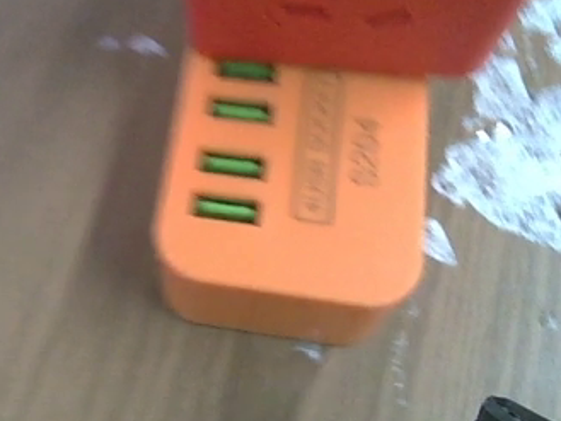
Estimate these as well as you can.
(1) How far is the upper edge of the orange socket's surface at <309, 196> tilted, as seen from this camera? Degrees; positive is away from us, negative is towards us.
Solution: 20
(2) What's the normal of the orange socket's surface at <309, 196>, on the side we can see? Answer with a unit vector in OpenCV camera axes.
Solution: [0.09, -0.32, -0.94]
